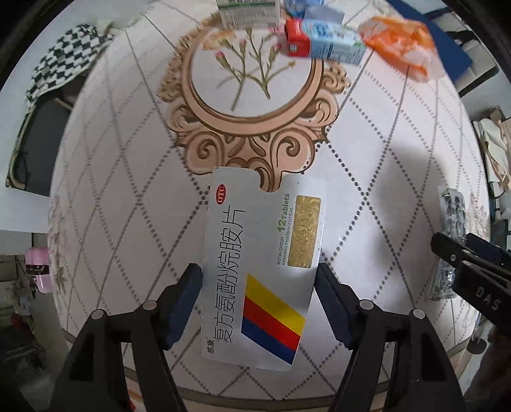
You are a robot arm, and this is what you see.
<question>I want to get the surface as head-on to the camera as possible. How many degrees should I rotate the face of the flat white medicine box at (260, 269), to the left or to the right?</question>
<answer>Turn it 5° right</answer>
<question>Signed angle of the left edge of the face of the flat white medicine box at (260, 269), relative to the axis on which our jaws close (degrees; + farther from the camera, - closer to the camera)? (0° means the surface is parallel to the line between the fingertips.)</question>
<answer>7</answer>
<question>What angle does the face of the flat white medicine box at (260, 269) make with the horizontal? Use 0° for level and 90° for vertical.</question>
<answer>4°</answer>
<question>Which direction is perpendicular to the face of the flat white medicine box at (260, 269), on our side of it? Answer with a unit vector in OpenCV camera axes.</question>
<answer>(-0.11, -0.05, -0.99)</answer>
